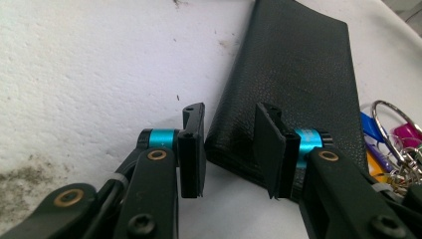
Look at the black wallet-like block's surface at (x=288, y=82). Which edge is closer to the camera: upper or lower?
lower
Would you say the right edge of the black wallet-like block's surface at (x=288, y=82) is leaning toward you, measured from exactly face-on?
no
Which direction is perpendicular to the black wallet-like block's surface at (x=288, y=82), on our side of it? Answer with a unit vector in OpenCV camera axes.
(0.29, -0.50, -0.82)
